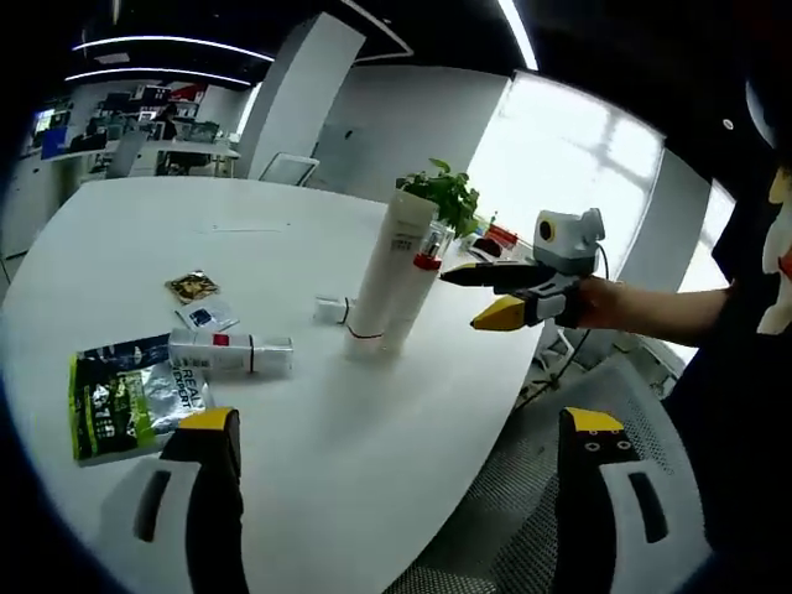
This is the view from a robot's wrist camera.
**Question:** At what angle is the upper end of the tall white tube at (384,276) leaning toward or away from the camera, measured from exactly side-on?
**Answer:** Toward the camera by 22°.

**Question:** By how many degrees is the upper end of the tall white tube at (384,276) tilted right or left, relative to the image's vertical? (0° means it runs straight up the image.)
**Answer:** Right by 22°.

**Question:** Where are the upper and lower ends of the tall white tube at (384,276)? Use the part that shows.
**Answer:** (417,196) and (354,357)

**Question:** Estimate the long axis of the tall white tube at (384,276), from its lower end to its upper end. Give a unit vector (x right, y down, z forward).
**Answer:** [0.36, -0.85, -0.39]

